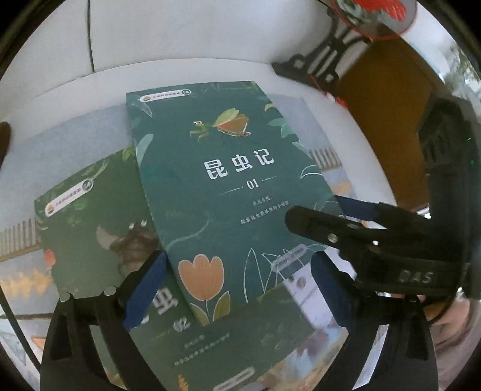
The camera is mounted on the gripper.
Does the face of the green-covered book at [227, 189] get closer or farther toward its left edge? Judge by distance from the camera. closer
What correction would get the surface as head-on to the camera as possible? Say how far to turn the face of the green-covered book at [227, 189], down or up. turn it down by 25°
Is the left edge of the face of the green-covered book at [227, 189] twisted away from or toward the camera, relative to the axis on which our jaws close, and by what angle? toward by 16°
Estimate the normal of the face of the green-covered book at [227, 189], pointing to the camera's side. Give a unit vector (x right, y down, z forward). x=0.29, y=-0.38, z=-0.88
